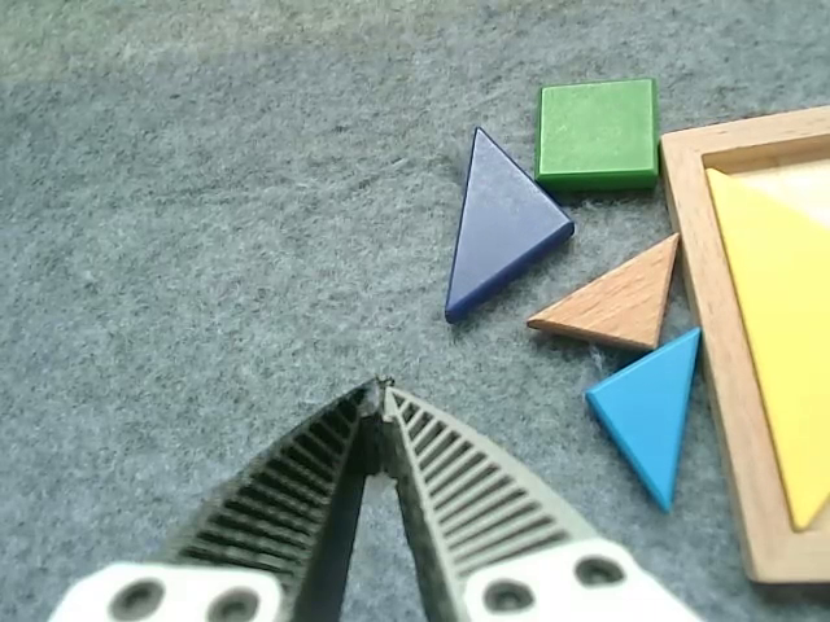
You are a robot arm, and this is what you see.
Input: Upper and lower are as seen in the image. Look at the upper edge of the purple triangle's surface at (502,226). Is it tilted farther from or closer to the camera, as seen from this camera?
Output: Farther from the camera.
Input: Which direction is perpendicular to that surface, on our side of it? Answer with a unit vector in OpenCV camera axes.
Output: (-0.24, -0.33, -0.91)
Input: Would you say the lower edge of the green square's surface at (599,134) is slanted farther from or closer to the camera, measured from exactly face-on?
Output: Closer to the camera.
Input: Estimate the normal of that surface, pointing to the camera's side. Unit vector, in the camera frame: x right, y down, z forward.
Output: (-0.25, -0.33, -0.91)
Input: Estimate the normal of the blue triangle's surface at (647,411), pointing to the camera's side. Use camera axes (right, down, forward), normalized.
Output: (-0.29, -0.32, -0.90)
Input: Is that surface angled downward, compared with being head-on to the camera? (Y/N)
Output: N
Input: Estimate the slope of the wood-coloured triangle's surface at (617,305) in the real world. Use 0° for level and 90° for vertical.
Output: 0 degrees.
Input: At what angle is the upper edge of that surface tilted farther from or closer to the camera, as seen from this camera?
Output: Farther from the camera by 20 degrees.
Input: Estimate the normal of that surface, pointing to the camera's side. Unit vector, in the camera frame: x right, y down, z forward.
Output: (-0.24, -0.33, -0.91)
